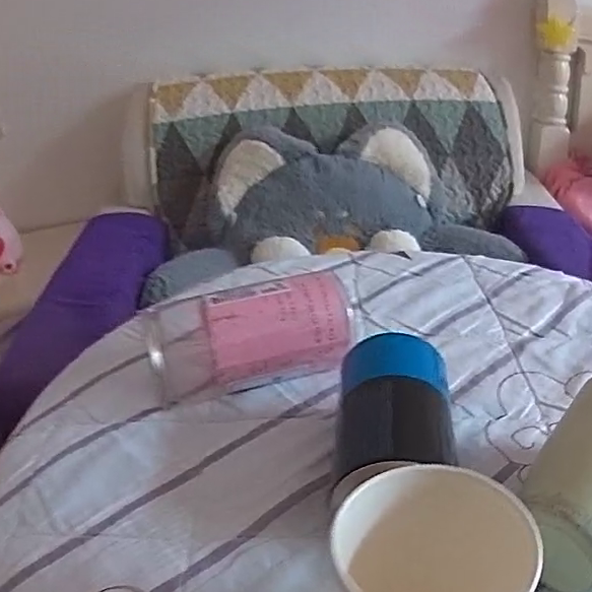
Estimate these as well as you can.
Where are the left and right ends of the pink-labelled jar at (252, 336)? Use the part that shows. (150, 363) and (355, 312)
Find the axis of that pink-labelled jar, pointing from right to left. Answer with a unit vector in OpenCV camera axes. x=-0.95, y=0.22, z=-0.22
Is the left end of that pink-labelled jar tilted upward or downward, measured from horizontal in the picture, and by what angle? down by 14 deg
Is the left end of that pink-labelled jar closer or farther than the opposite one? closer
